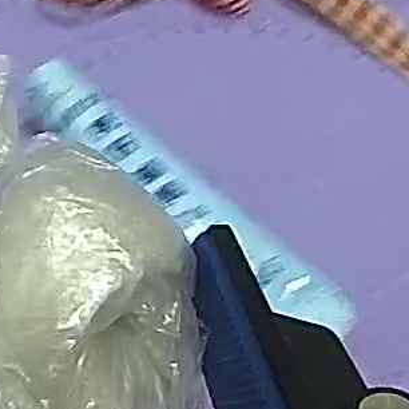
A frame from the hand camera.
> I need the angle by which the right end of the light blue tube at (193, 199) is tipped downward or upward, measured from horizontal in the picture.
39 degrees downward
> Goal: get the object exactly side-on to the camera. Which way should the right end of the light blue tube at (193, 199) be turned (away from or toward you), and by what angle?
Turn it 11 degrees away from me
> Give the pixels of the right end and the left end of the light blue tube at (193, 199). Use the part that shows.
(352, 327) and (34, 70)
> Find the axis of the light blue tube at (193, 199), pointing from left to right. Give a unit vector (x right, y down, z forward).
[0.77, 0.62, -0.16]
